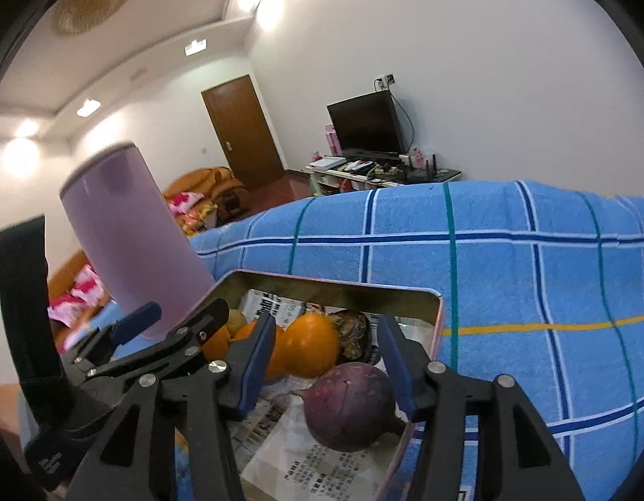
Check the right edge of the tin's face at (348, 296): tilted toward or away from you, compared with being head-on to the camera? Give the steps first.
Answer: Normal (right, down, forward): (-0.42, 0.67, -0.61)
Result: toward
